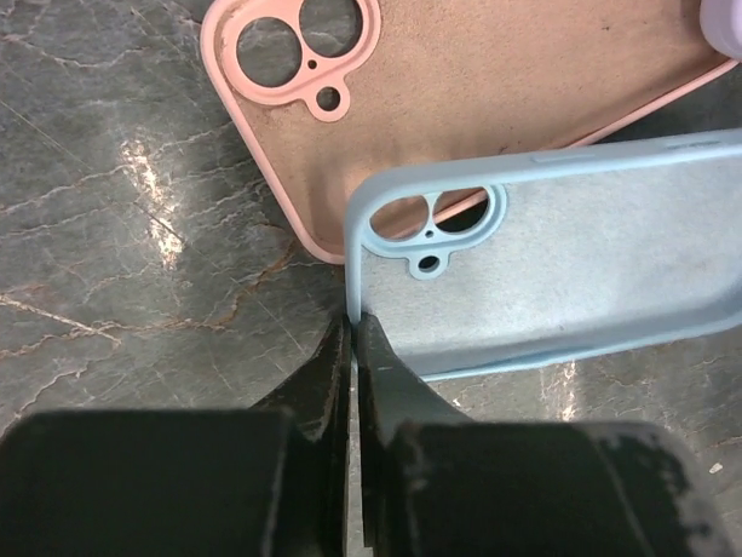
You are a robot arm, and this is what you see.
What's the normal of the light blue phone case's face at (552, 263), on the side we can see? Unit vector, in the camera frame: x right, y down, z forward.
[0.20, 0.54, -0.81]
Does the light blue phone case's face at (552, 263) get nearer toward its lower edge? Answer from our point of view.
no
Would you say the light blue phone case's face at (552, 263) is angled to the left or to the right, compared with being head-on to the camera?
right
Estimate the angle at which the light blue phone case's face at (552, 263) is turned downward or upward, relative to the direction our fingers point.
18 degrees up
